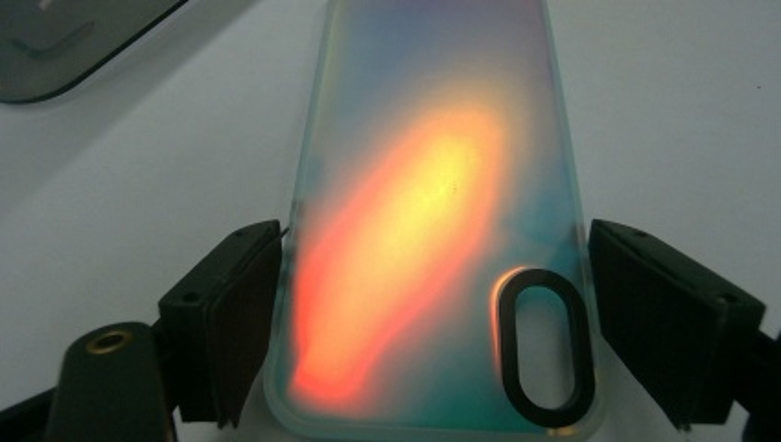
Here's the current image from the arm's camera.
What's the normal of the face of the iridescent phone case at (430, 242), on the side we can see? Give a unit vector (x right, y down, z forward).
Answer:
x=-0.02, y=-0.45, z=-0.89
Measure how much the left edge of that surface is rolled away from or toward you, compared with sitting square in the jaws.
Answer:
Away from me by 1°
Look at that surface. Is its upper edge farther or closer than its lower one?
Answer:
Farther
